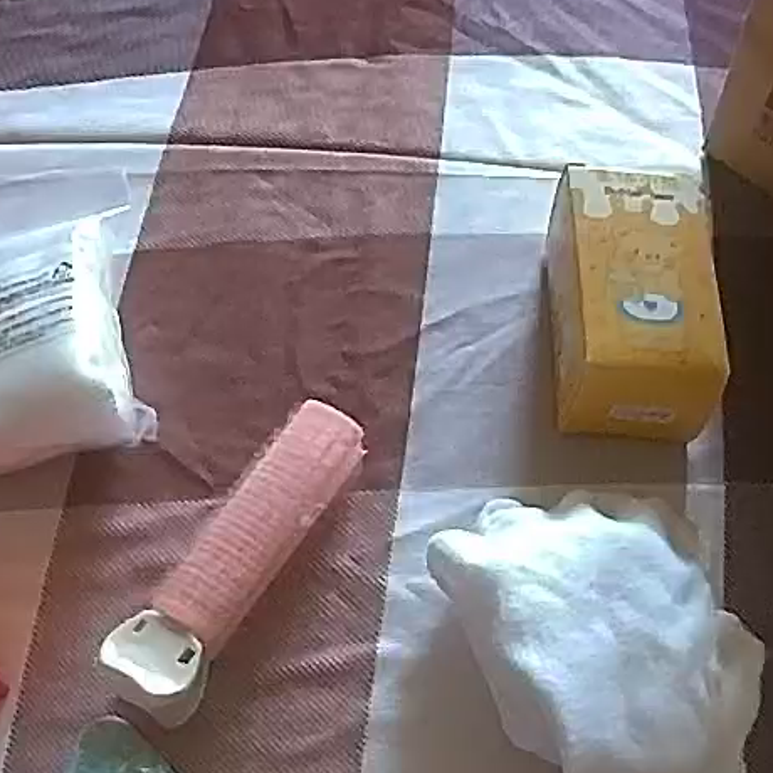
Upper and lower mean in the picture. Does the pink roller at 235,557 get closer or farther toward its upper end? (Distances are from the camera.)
farther
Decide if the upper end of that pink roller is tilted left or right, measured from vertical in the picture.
right
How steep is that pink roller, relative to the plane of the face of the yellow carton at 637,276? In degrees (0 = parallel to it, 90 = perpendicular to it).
4 deg
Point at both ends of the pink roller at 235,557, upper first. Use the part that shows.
341,411 and 131,703
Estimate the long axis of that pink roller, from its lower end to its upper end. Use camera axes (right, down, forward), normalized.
x=0.51, y=-0.71, z=0.48
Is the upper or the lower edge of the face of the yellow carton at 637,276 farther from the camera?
upper
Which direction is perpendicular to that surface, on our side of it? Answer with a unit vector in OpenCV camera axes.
x=0.02, y=-0.49, z=-0.87
